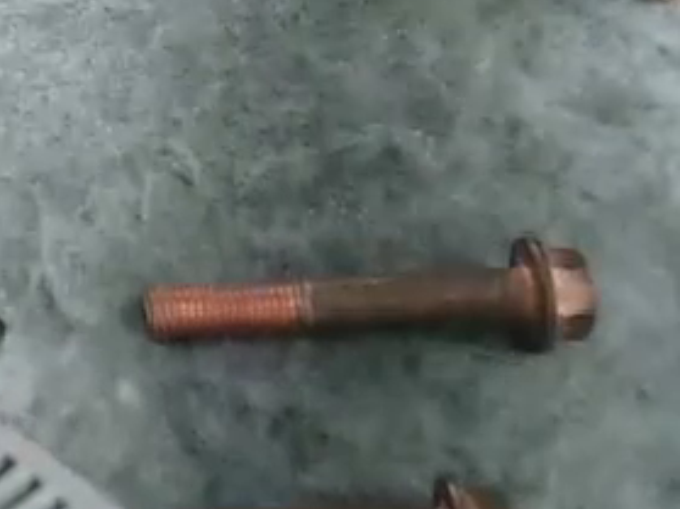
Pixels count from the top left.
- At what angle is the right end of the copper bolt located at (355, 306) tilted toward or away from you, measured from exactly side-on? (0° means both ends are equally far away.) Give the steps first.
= Ends: right (596, 293); left (145, 316)
Axis, left to right (right, down, forward): [0.99, -0.08, 0.15]
Result: away by 9°
